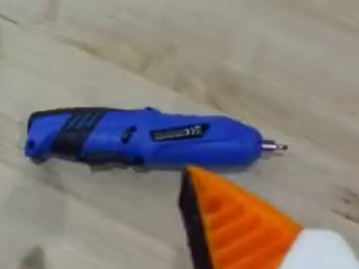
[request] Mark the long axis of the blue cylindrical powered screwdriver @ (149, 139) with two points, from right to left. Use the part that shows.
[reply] (287, 146) and (25, 134)
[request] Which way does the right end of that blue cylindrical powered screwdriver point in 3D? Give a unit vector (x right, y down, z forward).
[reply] x=0.99, y=0.05, z=0.14
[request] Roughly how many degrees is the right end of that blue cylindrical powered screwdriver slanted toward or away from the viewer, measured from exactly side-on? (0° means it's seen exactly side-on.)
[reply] away by 5°
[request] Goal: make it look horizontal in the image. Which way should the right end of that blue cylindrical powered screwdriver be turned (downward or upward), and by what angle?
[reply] turn it up by 3°
